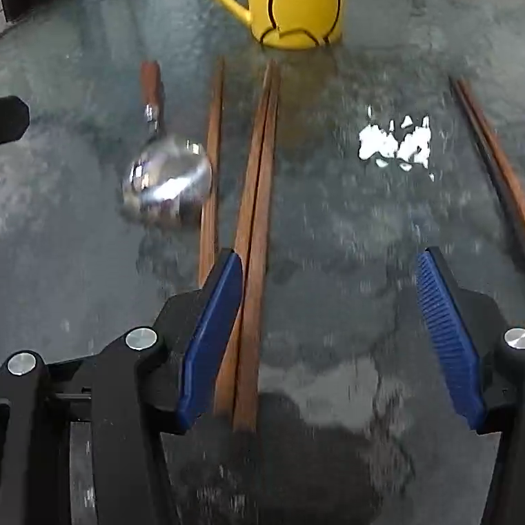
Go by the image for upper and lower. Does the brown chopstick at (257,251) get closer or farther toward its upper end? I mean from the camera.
farther
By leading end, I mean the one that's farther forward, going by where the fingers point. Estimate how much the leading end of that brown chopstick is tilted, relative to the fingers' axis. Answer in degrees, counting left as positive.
2
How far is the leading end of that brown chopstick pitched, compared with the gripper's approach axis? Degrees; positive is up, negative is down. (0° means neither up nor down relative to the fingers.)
23
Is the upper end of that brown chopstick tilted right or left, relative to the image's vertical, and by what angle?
right by 5°
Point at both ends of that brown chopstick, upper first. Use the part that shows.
(277,70) and (245,431)
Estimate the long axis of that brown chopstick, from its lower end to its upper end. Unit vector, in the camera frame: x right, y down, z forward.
x=0.07, y=-0.81, z=0.58
